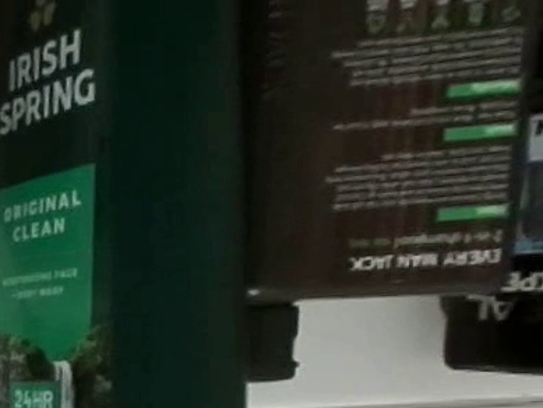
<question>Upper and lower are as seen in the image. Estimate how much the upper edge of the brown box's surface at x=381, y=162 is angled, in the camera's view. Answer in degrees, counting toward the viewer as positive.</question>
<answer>-4</answer>
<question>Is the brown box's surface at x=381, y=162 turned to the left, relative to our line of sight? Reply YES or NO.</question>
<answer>NO</answer>
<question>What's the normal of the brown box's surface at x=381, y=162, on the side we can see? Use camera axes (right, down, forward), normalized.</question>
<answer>[0.44, -0.04, -0.90]</answer>
